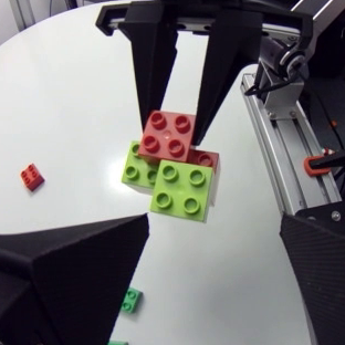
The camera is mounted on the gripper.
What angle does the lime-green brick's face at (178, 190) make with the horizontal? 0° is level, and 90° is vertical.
17°
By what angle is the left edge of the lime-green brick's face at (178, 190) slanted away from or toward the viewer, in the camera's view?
Away from the viewer by 10°
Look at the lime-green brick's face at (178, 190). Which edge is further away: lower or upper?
The upper edge
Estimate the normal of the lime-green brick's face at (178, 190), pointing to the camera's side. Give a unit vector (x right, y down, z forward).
(-0.20, -0.26, -0.94)
